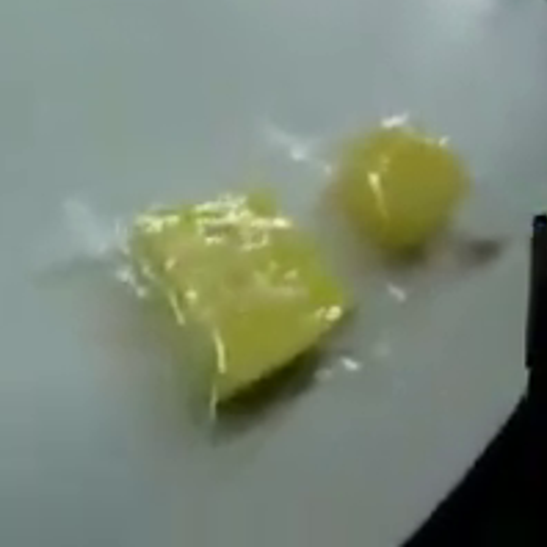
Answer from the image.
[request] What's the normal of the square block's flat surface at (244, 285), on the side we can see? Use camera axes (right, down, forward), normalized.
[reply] x=0.46, y=-0.49, z=-0.74
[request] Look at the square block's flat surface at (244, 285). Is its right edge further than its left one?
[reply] yes
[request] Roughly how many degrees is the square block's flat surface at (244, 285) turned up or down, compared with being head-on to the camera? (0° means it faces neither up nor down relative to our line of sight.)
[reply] up by 31°
